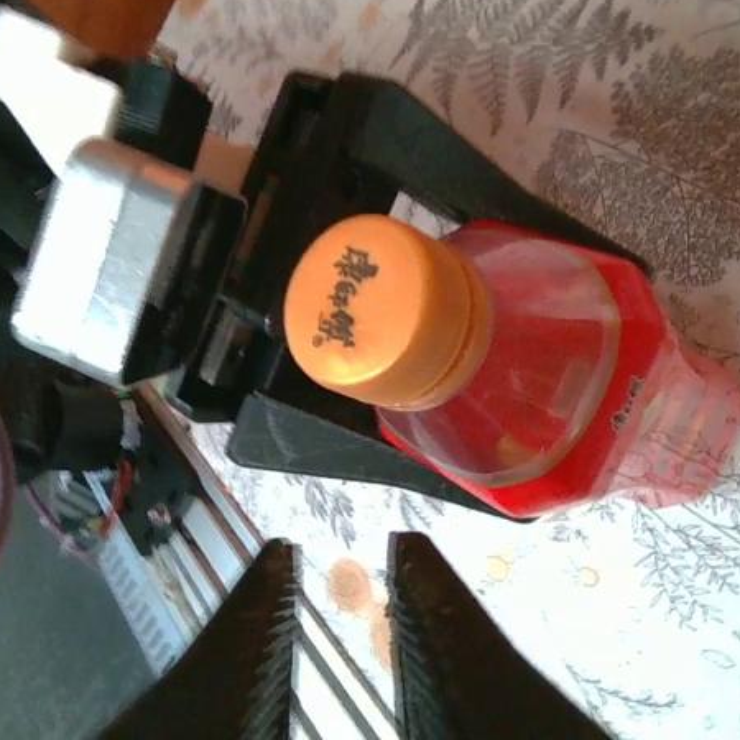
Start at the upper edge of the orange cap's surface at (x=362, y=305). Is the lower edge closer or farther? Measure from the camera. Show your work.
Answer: Normal (right, down, forward): x=-0.46, y=-0.09, z=-0.88
Result: Closer
